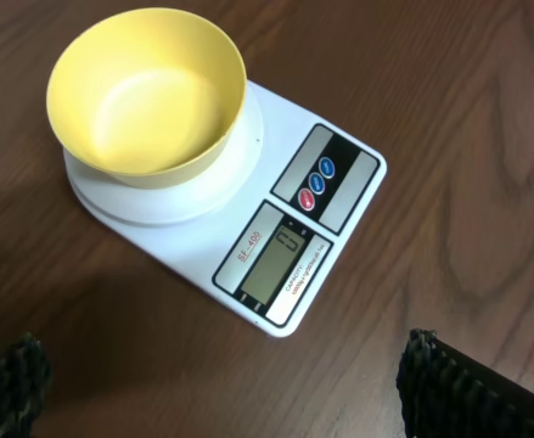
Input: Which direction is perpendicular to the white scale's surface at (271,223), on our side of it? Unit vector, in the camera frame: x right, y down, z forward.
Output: x=0.13, y=-0.30, z=-0.95
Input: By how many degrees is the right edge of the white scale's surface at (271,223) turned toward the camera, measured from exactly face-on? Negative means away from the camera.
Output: -9
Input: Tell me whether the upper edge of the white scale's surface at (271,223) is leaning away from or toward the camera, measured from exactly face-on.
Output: Away from the camera
